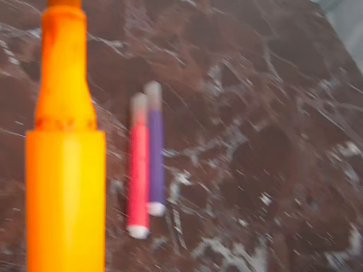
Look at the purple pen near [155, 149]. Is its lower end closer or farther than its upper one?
Closer.
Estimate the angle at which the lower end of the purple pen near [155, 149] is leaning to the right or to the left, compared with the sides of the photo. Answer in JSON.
{"direction": "right", "degrees": 1}
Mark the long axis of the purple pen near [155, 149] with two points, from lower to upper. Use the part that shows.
[157, 216] and [154, 81]
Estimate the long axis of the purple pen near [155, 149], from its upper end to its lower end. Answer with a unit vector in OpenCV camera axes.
(0.07, 0.82, -0.57)
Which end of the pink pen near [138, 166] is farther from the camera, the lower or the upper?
Upper.
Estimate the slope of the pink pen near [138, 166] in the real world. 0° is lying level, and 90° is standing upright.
0°.
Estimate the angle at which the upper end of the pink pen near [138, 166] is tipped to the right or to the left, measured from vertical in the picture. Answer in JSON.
{"direction": "right", "degrees": 1}
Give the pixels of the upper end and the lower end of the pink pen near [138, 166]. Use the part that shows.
[140, 93] and [137, 238]
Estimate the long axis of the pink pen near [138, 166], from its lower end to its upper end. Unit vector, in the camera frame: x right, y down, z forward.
(-0.06, -0.81, 0.58)
